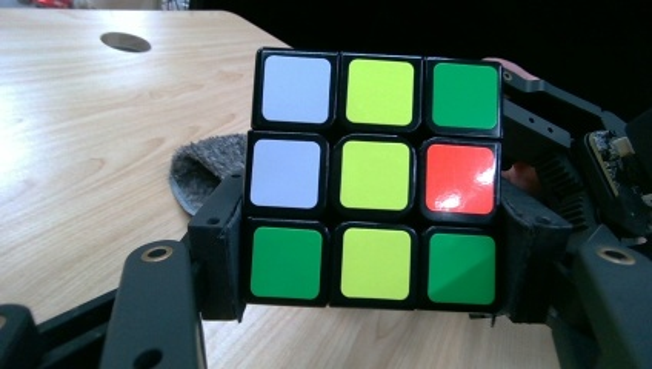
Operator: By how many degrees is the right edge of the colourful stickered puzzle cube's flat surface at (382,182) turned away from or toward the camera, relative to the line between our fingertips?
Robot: 2 degrees toward
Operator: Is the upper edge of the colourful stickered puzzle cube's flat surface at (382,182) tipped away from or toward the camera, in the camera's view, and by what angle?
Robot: 2 degrees away
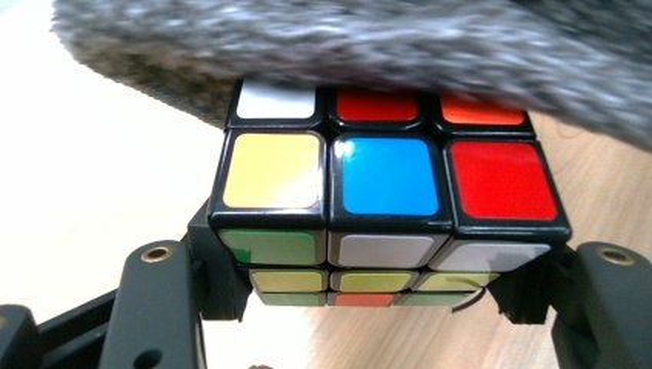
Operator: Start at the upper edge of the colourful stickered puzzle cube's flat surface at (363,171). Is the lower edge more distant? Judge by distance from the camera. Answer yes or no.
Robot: No
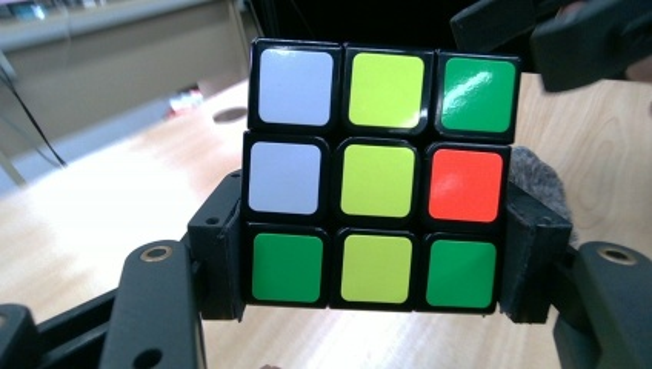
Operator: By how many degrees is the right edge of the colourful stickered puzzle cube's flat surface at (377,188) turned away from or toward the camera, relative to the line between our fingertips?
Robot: 3 degrees toward
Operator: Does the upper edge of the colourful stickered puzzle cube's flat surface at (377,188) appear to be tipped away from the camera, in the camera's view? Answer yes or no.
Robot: No
